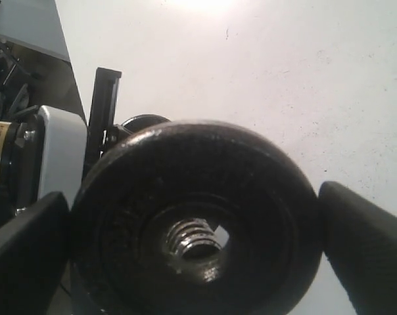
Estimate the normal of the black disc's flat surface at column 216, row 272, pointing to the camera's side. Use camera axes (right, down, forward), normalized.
(0.04, 0.22, -0.98)
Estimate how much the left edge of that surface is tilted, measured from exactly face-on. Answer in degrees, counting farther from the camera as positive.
-6
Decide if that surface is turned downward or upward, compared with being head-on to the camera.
Down
